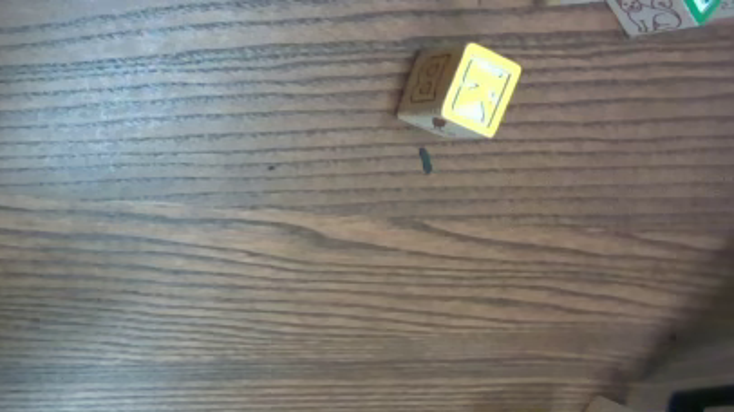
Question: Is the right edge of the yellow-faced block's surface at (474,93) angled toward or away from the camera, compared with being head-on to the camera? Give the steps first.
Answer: Normal (right, down, forward): [0.55, 0.14, -0.82]
Result: away from the camera

